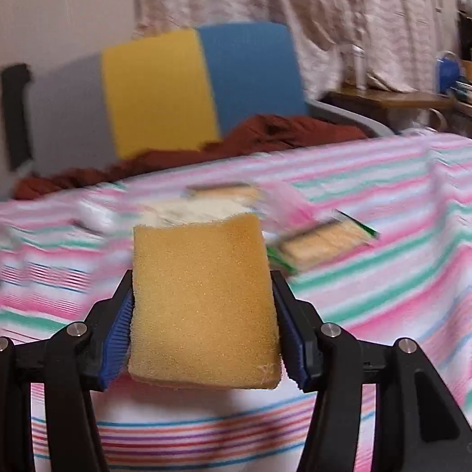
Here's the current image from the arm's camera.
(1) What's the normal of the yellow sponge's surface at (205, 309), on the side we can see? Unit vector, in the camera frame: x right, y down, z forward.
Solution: (0.02, -0.58, -0.82)
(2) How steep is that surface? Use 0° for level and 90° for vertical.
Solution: 21°
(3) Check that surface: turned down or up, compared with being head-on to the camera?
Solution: up
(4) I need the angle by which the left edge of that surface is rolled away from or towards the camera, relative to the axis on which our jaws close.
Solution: 4° away
